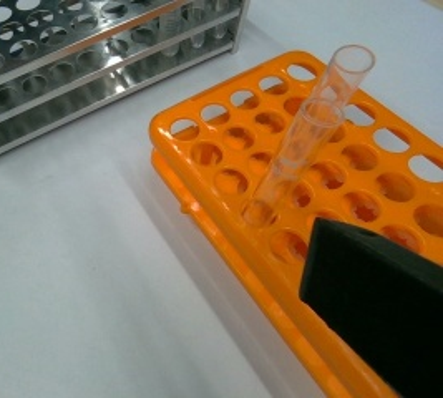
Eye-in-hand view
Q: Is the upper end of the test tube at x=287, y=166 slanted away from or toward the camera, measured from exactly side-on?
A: toward
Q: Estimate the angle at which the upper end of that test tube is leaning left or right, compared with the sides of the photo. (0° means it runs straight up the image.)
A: 32° right
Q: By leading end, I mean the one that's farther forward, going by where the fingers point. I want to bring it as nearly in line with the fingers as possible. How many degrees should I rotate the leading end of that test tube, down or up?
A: turn it 53° up
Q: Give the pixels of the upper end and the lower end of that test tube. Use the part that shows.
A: x=328, y=100 and x=250, y=225
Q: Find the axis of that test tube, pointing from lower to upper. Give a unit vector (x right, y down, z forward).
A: [0.24, -0.57, -0.78]
